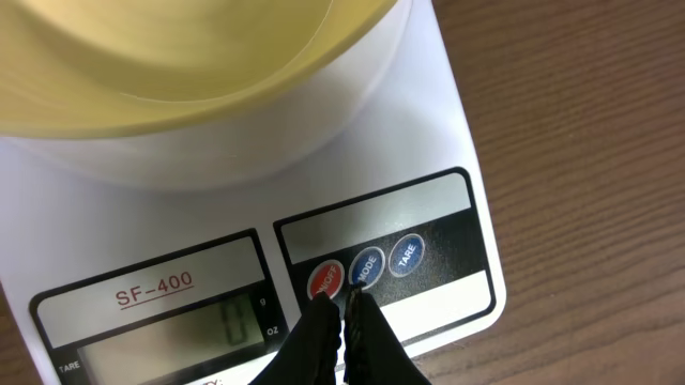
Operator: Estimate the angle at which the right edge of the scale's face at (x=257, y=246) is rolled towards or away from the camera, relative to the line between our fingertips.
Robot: Away from the camera by 10 degrees.
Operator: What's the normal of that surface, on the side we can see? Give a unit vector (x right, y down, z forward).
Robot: x=0.16, y=0.07, z=-0.98
